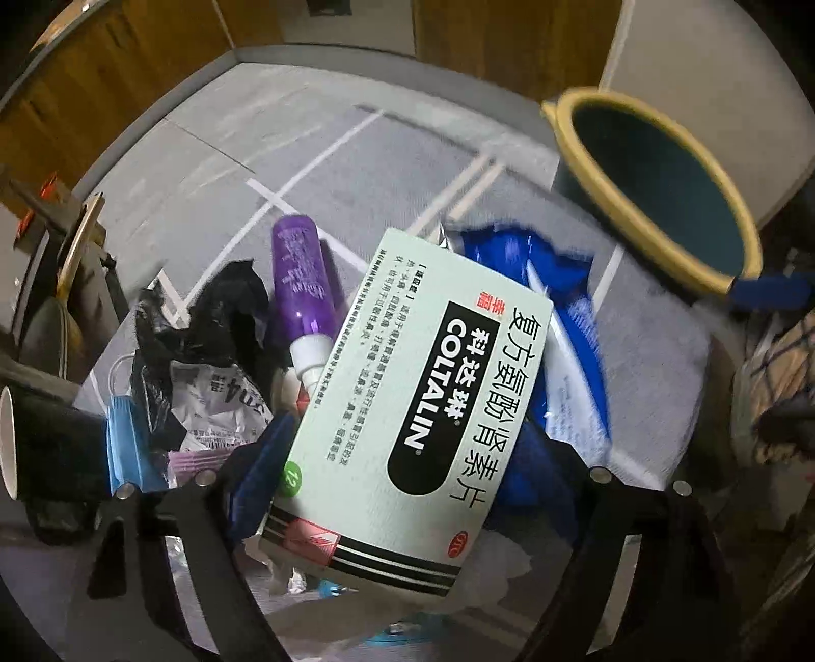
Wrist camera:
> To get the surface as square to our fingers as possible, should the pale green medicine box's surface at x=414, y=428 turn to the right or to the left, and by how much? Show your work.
Normal (right, down, forward): (0.11, -0.23, -0.97)
Fingers: (-0.02, -0.26, 0.97)
Result: Turn it 5° to the left
